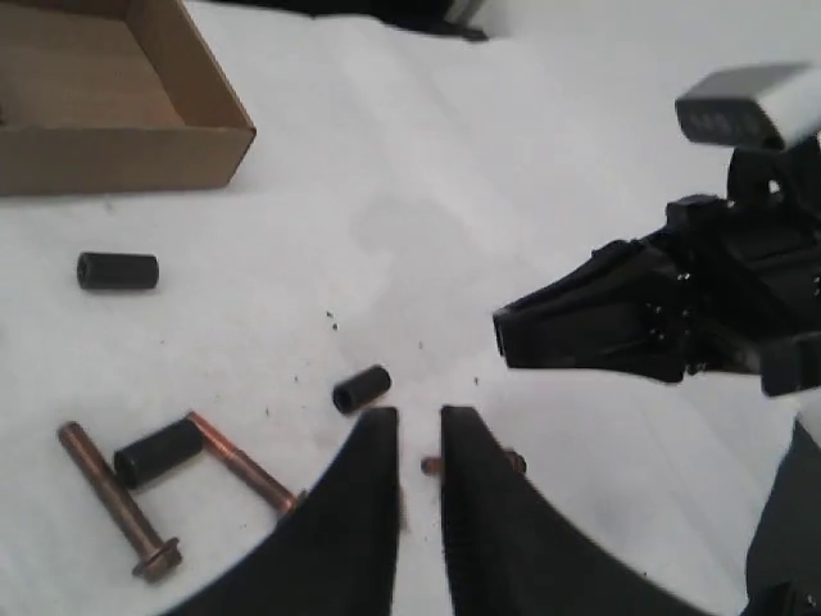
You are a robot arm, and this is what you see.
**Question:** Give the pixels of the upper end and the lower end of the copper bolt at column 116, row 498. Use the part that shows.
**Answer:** column 64, row 424 and column 168, row 573

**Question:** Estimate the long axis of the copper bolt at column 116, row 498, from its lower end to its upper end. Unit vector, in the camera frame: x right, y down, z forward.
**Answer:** (-0.65, -0.74, 0.16)

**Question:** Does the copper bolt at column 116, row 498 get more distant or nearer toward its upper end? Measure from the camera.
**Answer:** More distant

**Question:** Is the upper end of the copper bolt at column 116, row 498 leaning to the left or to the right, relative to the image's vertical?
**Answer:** To the left

